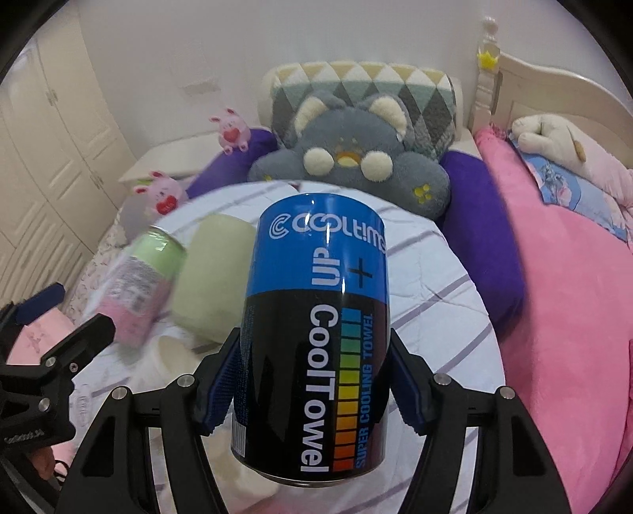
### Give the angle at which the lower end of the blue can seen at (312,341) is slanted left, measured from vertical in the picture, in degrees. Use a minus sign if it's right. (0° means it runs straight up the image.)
2

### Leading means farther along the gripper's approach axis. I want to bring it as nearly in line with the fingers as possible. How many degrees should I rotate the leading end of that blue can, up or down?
Turn it down by 54 deg

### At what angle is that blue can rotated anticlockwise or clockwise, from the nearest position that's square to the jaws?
Clockwise by 3 deg

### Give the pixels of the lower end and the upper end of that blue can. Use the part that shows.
(306,486) and (317,193)

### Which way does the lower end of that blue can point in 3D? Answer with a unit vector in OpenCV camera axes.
x=-0.03, y=0.91, z=-0.41

